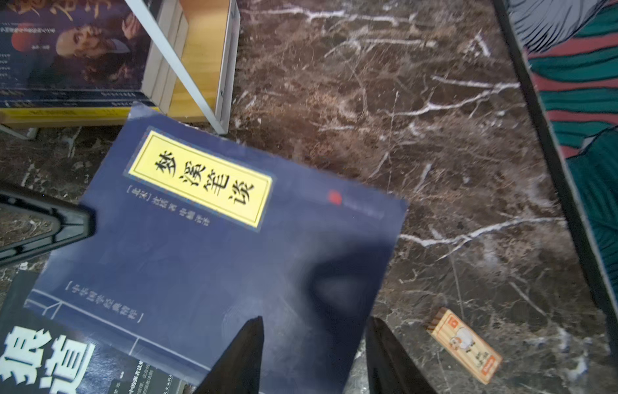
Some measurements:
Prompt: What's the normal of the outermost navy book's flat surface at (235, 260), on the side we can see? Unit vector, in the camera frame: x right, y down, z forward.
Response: x=-0.02, y=-0.22, z=-0.98

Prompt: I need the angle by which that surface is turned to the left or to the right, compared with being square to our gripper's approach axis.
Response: left by 1°

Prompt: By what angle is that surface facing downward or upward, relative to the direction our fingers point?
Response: up by 38°

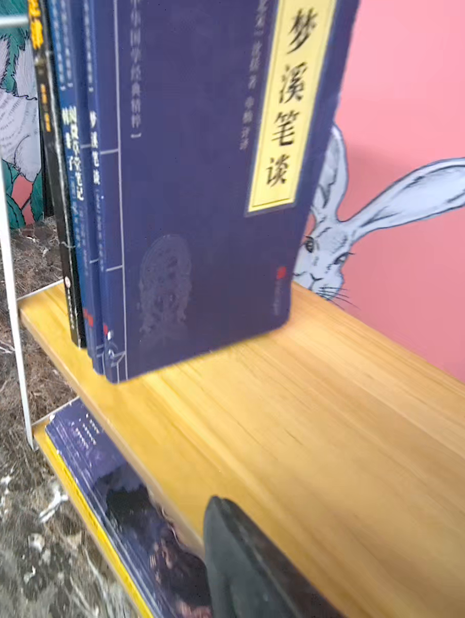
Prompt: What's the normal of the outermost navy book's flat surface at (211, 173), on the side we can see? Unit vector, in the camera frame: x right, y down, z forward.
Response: x=0.63, y=0.42, z=-0.65

